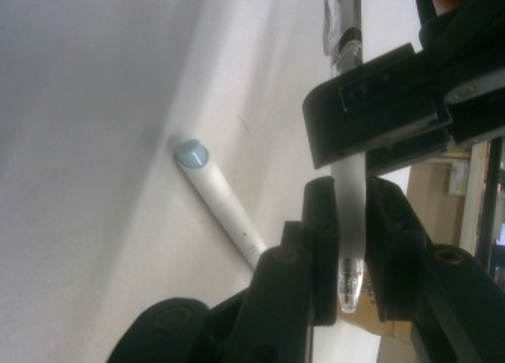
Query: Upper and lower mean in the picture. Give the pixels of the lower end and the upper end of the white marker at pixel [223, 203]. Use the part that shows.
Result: [263, 262] and [182, 143]
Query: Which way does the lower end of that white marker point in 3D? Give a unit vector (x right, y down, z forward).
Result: [0.39, 0.71, 0.58]
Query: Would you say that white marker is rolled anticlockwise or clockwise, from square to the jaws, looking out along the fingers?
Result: anticlockwise
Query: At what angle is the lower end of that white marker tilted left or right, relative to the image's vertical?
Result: 34 degrees right
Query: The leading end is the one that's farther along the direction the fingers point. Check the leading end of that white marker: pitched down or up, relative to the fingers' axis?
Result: down
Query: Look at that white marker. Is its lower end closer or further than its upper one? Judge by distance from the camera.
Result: further
